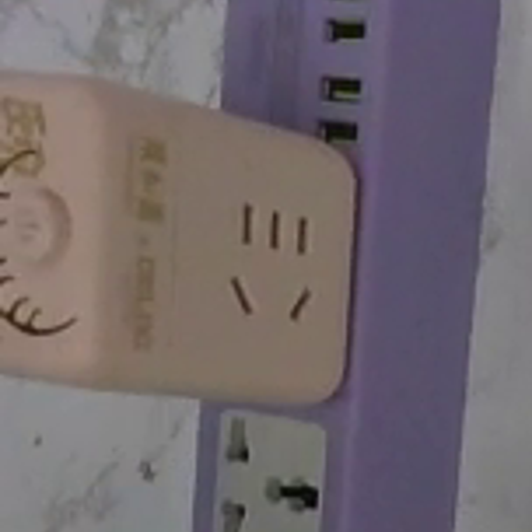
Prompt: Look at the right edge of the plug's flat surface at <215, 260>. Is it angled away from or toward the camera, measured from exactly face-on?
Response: Away.

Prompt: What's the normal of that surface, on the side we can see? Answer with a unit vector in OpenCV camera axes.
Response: (0.62, 0.04, -0.79)

